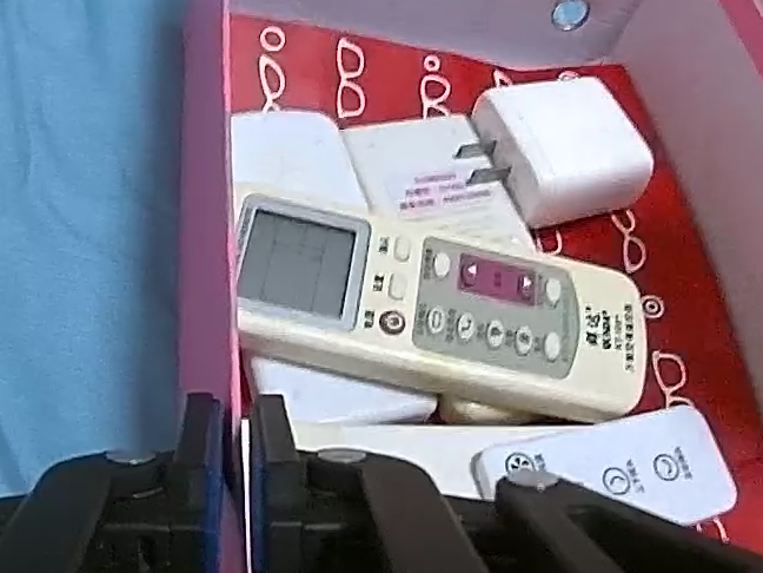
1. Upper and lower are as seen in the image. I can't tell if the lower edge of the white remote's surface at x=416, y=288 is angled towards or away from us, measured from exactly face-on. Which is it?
Towards.
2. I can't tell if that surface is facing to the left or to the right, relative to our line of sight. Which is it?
Right.
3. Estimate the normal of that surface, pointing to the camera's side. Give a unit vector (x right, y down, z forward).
x=0.26, y=-0.52, z=-0.82
